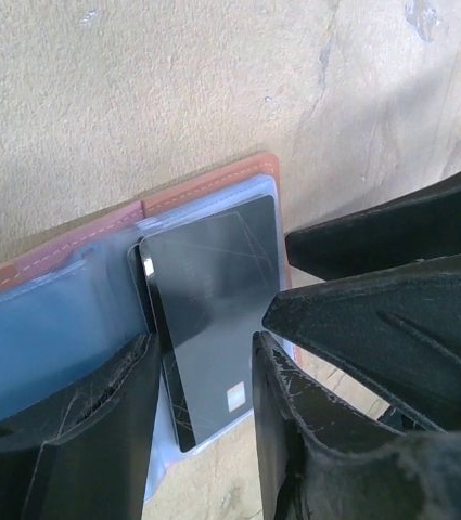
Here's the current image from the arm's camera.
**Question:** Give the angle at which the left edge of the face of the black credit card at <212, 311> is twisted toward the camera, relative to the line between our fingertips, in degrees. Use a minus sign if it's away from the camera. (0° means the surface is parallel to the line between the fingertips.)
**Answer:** 39

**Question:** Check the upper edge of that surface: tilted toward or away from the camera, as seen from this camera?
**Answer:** toward

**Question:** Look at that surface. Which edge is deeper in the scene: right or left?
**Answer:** right

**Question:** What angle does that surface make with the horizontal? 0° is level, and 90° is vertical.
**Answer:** 5 degrees

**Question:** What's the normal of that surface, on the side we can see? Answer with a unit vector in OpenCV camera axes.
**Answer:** [0.64, 0.22, -0.74]

